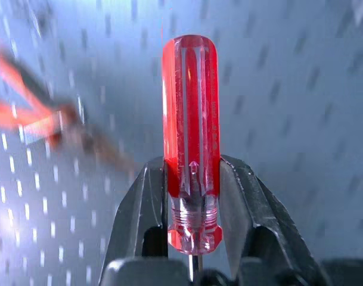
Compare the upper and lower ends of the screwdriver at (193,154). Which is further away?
Lower.

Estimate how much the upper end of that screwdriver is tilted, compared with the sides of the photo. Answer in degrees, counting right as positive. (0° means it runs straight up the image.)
-2

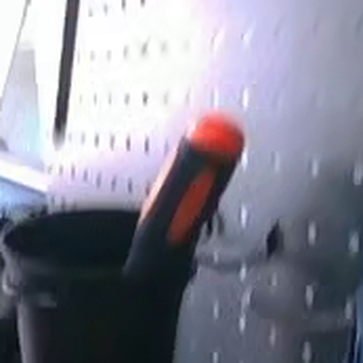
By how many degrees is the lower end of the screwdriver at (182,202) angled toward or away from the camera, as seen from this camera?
4° away.

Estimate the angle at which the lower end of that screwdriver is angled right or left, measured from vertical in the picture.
26° left.

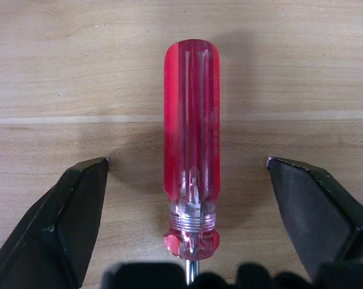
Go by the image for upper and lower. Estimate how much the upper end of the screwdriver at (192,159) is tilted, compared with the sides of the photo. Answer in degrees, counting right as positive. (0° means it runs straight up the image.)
-1

